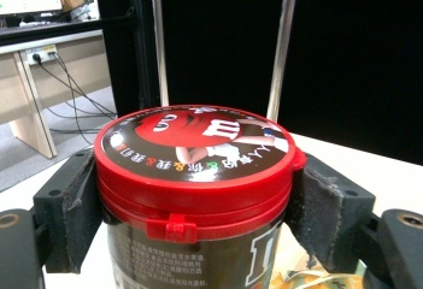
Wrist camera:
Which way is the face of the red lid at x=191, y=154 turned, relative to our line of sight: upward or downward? upward
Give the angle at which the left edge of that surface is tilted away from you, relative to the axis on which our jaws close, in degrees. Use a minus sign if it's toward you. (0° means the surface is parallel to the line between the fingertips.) 1
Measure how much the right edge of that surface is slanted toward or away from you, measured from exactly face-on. 3° away from me
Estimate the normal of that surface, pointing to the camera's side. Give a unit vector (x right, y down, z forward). (0.06, -0.87, -0.49)
